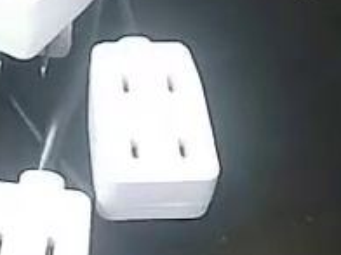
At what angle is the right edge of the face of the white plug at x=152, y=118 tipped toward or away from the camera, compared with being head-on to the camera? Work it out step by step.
Normal (right, down, forward): (0.12, -0.64, -0.76)
Result: away by 8 deg
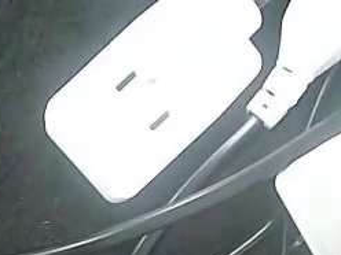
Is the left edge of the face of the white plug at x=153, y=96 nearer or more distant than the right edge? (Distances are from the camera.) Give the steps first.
Normal (right, down, forward): (0.25, -0.18, -0.95)
Result: nearer
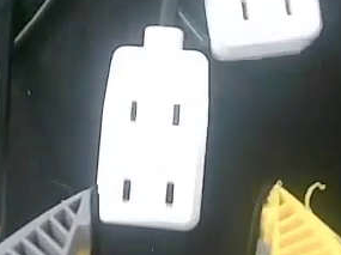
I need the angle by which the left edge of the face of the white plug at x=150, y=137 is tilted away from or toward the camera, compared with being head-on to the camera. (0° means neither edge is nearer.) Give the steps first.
Normal (right, down, forward): (0.00, -0.05, -1.00)
Result: away by 2 deg
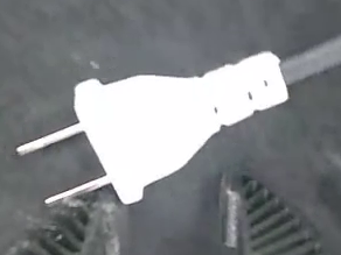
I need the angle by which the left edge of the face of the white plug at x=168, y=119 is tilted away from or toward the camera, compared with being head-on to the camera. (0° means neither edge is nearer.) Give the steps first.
Normal (right, down, forward): (0.12, 0.41, -0.90)
Result: toward by 7 deg
